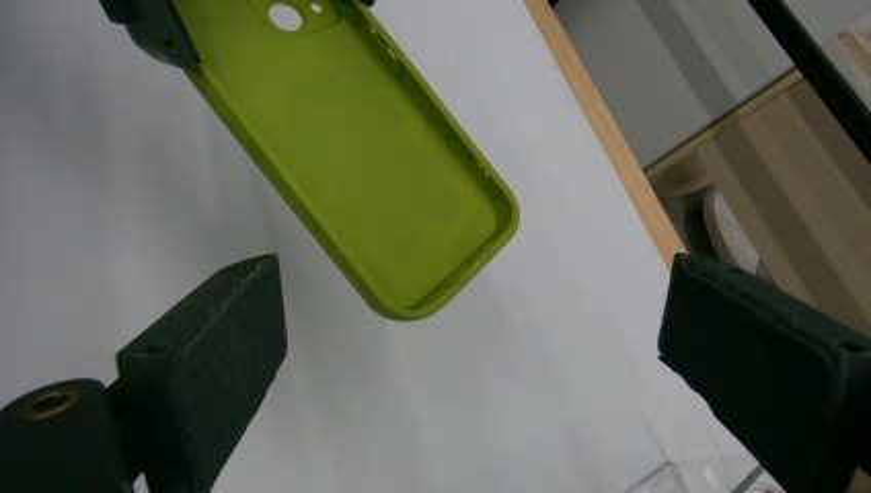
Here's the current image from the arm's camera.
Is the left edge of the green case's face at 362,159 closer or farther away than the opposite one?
Closer

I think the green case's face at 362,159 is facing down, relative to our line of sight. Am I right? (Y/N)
N

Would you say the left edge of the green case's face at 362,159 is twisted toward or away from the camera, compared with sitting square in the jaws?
Toward

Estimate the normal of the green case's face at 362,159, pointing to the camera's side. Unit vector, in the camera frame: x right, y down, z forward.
x=0.41, y=-0.27, z=-0.87

